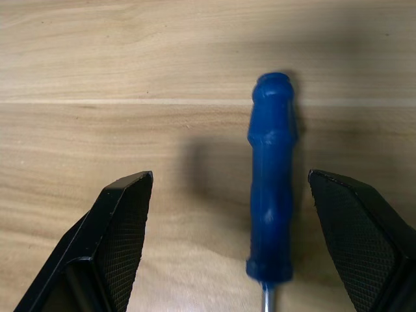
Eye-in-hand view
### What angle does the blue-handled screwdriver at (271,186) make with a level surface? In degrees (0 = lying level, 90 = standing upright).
4 degrees.

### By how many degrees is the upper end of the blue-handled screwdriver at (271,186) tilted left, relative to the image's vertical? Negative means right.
-1

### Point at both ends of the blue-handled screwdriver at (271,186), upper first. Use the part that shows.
(273,72) and (268,310)

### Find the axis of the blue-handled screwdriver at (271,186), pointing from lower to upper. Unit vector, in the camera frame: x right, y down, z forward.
x=0.07, y=-0.98, z=0.19

